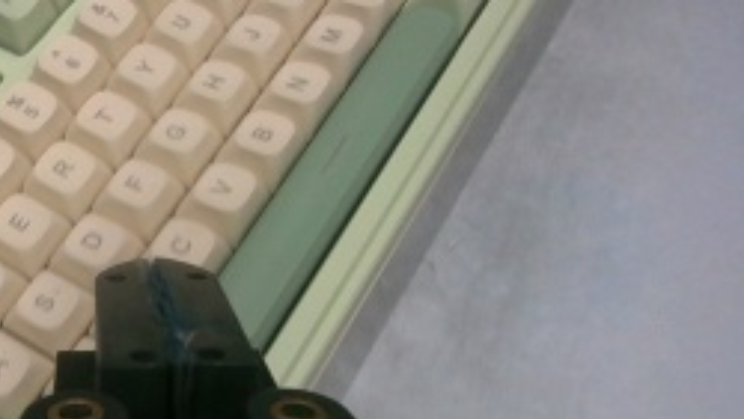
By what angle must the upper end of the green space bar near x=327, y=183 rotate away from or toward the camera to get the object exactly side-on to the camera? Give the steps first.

Ends: upper x=445, y=7; lower x=230, y=328
Axis, lower to upper (right, down, forward): (0.41, -0.70, 0.59)
Result: turn it toward the camera by 39 degrees

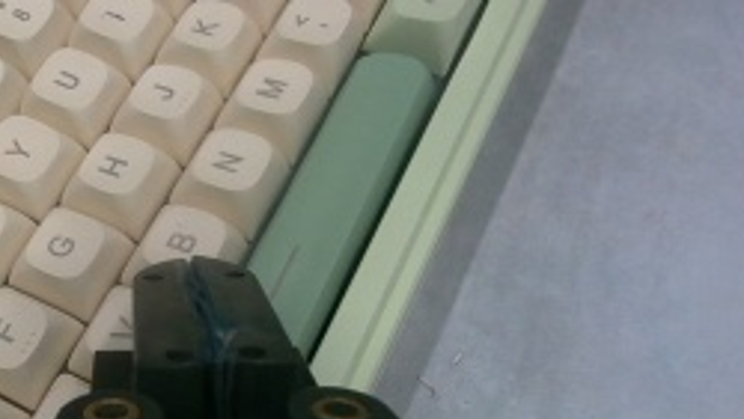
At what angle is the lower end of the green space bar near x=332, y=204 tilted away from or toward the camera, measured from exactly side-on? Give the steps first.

Ends: lower x=265, y=333; upper x=408, y=57
Axis, upper to lower (right, down, forward): (-0.34, 0.74, -0.58)
Result: toward by 37 degrees

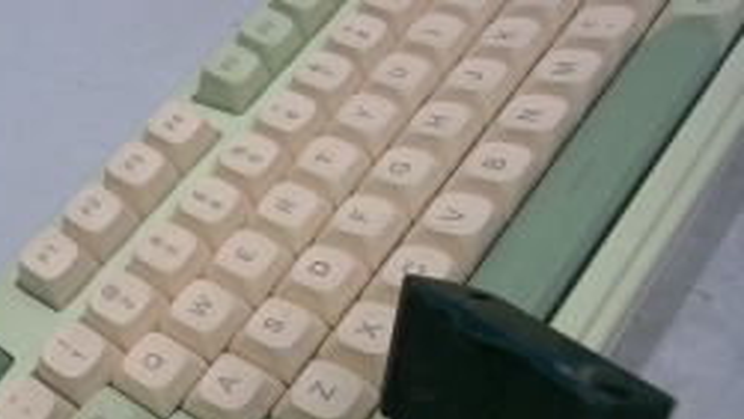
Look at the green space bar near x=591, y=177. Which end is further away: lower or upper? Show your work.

Ends: upper x=704, y=25; lower x=503, y=299
Axis, lower to upper (right, down, forward): (0.49, -0.64, 0.59)
Result: upper

